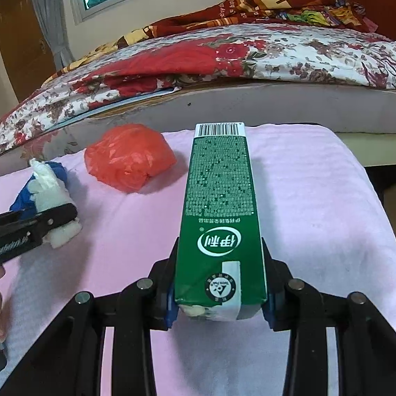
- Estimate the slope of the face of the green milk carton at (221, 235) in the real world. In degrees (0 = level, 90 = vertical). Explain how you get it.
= Normal (right, down, forward): (-0.11, -0.65, -0.75)
Up: (-0.22, -0.64, -0.74)
Result: 7 deg
